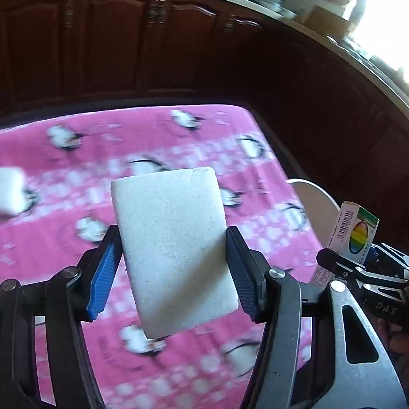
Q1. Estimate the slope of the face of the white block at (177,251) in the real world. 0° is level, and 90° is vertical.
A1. 25°

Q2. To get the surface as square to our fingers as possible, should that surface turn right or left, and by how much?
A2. turn it left by 11°

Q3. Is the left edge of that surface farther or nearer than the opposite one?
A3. nearer

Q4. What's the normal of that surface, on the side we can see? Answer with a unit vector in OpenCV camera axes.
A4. x=0.33, y=-0.08, z=-0.94

